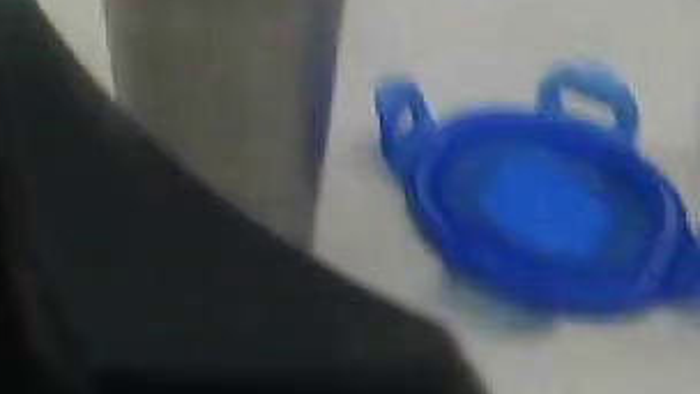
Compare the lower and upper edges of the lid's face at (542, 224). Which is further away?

The upper edge

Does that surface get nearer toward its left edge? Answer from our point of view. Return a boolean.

True

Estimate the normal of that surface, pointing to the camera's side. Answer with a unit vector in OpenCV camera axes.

x=0.09, y=-0.75, z=-0.65

